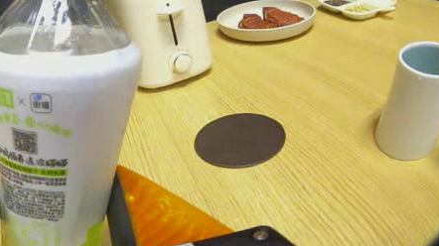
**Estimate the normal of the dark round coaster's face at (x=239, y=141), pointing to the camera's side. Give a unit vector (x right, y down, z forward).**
(-0.03, -0.80, -0.61)

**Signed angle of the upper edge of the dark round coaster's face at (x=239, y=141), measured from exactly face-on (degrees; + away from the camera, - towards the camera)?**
49

